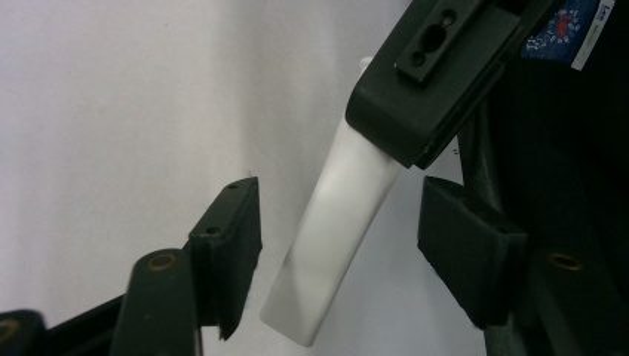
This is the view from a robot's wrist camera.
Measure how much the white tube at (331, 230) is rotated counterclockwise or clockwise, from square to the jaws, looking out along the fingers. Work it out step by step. Ends: upper (376, 133); lower (283, 335)
Axis, lower to upper (right, down, forward): x=0.39, y=-0.90, z=-0.21
Fingers: x=0.00, y=-0.30, z=0.95
Result: Clockwise by 23 deg.
